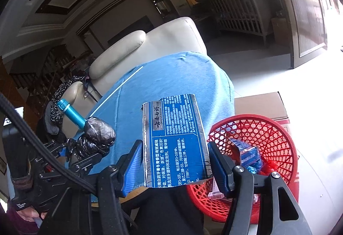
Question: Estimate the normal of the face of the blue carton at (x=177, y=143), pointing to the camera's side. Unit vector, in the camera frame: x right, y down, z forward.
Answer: (-0.07, -0.51, -0.86)

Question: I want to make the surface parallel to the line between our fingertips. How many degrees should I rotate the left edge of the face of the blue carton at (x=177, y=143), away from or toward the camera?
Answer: turn it 4 degrees toward the camera

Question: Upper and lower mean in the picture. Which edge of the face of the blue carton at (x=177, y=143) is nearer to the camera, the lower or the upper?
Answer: lower

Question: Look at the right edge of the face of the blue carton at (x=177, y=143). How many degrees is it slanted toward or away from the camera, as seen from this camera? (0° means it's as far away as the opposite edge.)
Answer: 2 degrees toward

